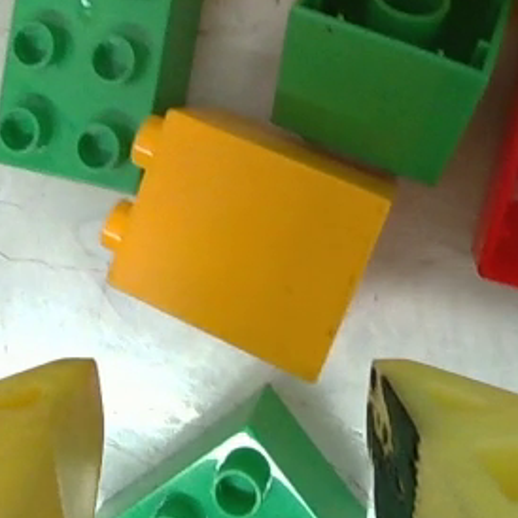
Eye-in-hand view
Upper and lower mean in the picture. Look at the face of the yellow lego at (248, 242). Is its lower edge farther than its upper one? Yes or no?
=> yes
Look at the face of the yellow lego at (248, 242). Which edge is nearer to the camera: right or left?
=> right
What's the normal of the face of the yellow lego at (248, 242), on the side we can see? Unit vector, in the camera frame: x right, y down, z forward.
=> x=-0.21, y=0.21, z=-0.96
